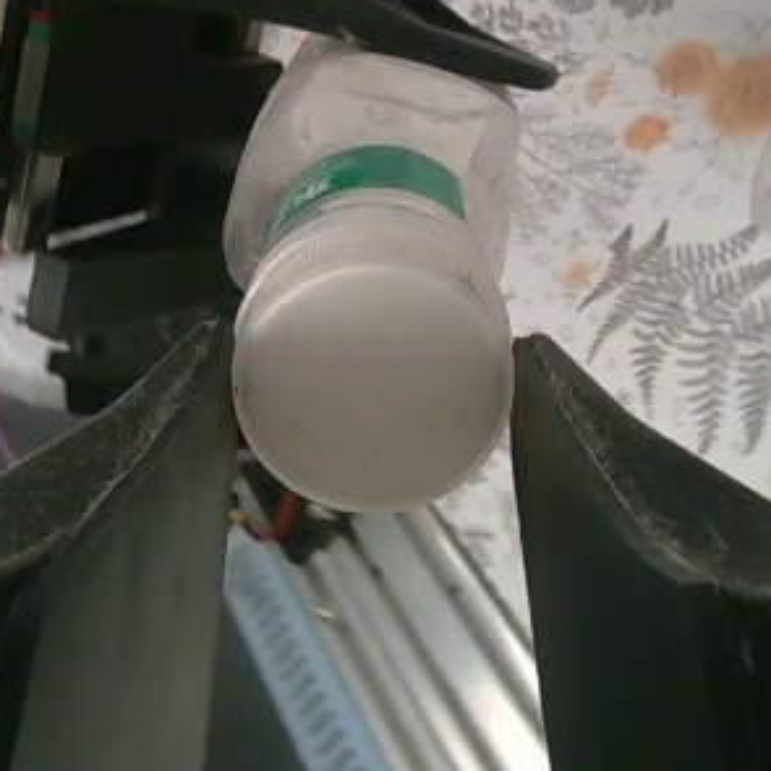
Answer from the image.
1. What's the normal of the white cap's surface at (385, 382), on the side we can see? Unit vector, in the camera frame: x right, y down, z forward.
[0.04, 0.47, -0.88]
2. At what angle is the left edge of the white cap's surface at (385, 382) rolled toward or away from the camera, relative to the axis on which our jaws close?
Toward by 3°
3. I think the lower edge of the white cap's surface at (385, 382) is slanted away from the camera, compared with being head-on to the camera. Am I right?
Yes
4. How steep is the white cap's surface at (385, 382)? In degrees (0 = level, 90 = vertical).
60°
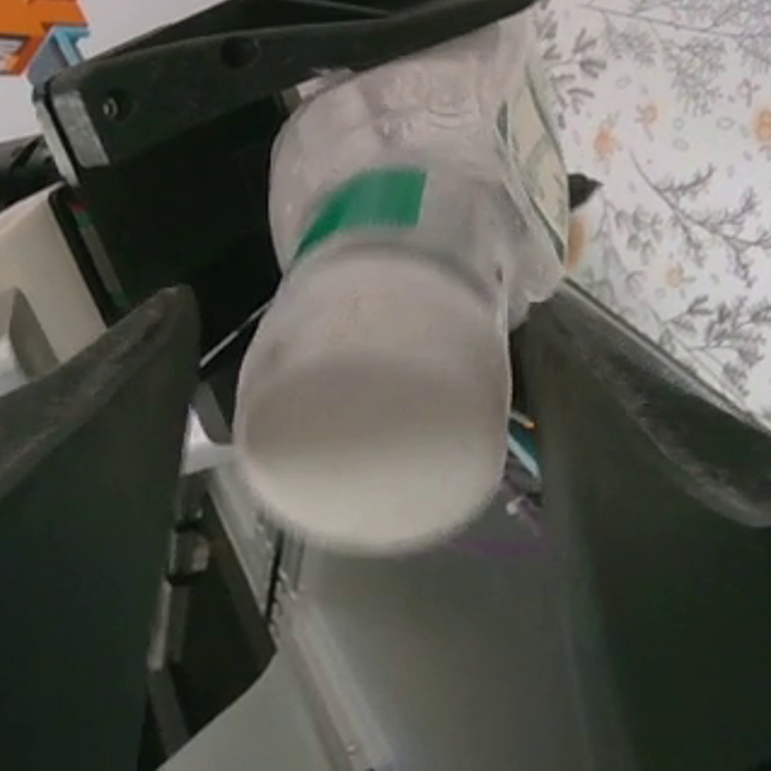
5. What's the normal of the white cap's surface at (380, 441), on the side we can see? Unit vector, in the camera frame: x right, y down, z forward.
[-0.14, 0.31, -0.94]
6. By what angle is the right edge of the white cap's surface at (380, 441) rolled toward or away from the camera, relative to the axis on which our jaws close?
Toward by 9°
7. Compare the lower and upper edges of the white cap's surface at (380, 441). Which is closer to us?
Upper
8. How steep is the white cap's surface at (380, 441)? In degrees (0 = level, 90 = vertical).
56°
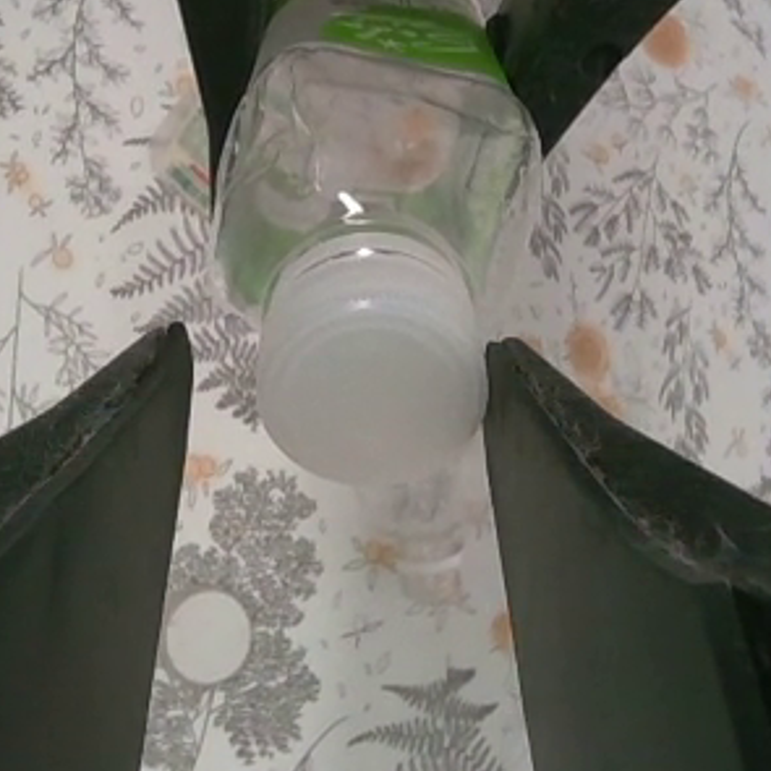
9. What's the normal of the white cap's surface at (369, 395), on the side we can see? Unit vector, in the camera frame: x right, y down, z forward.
[0.04, 0.60, -0.80]
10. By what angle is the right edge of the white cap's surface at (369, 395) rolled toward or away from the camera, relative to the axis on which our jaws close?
Away by 1°
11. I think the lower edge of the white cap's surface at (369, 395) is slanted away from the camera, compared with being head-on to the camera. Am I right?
Yes
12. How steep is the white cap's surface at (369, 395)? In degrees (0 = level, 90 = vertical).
50°
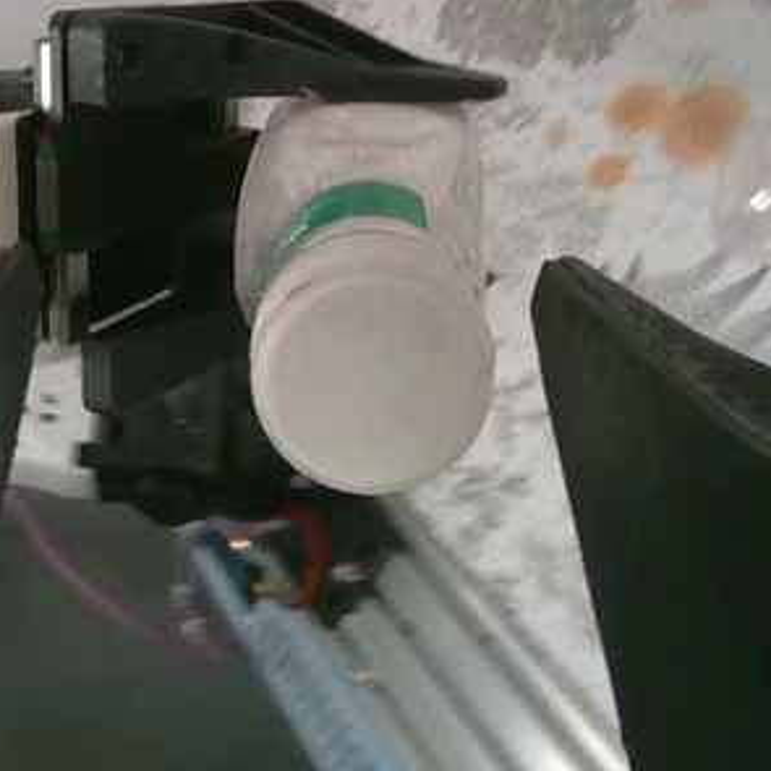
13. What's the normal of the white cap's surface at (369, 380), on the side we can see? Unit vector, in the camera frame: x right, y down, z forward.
[0.02, 0.39, -0.92]
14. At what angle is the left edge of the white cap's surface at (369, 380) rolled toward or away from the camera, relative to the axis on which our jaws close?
Away by 4°
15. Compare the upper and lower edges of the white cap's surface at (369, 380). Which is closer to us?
Upper
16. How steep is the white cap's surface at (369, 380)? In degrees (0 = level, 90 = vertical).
56°
